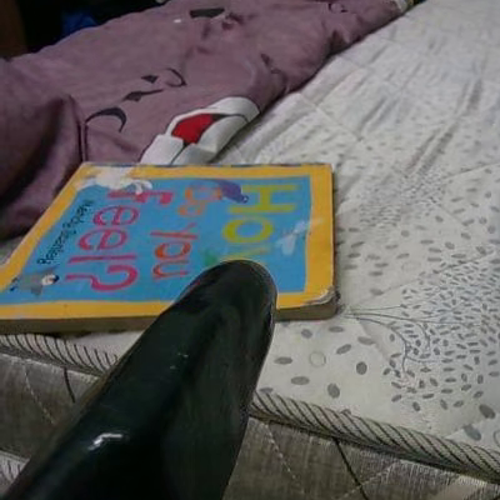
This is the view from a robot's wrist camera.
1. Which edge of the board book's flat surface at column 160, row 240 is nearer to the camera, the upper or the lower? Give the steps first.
Normal (right, down, forward): (-0.13, -0.81, -0.58)
Result: the lower edge
